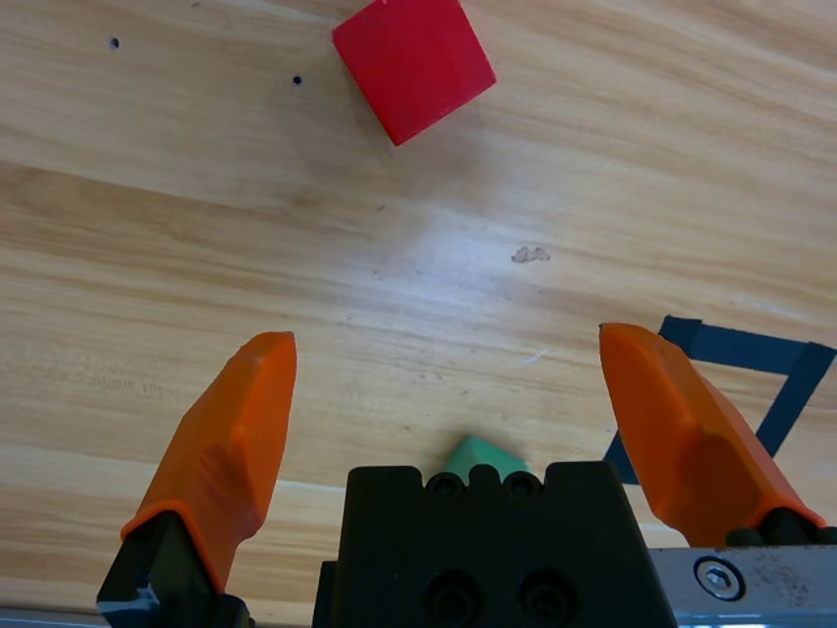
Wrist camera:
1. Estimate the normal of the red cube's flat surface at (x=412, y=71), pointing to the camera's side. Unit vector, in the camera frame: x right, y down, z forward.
(0.09, 0.39, -0.92)
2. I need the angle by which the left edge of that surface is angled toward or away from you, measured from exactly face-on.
4° toward
